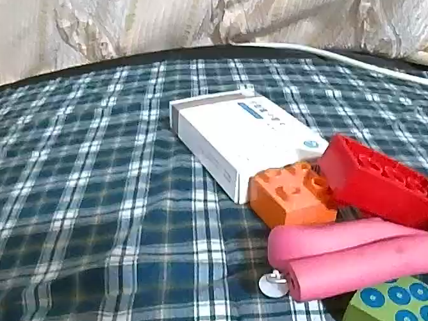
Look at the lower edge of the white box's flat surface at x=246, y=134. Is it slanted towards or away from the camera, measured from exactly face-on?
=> Towards the camera.
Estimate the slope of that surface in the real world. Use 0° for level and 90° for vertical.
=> 1 degree.
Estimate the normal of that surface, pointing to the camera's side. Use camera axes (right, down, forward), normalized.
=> x=0.00, y=-0.85, z=-0.52
